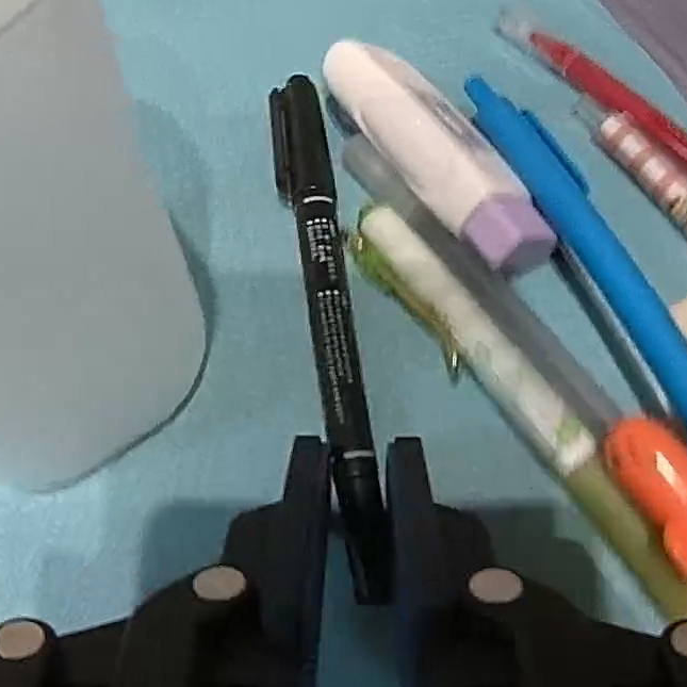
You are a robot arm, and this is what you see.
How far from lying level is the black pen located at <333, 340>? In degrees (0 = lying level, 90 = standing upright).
3 deg
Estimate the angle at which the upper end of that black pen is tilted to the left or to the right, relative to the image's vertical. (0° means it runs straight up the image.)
Left by 10 deg
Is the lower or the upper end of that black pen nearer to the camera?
Lower
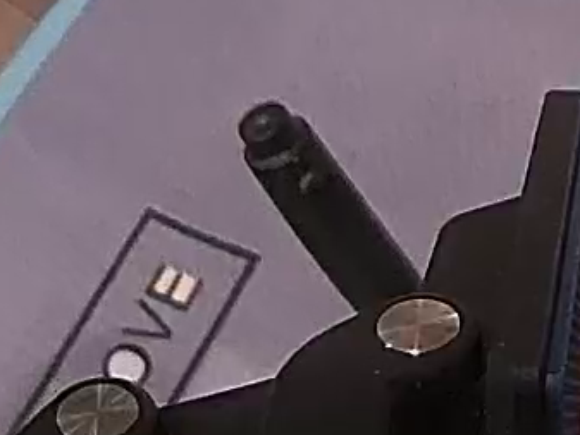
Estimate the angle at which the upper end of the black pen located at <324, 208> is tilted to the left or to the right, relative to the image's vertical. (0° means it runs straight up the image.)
Left by 37 deg
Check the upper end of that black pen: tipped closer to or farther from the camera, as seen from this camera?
Closer
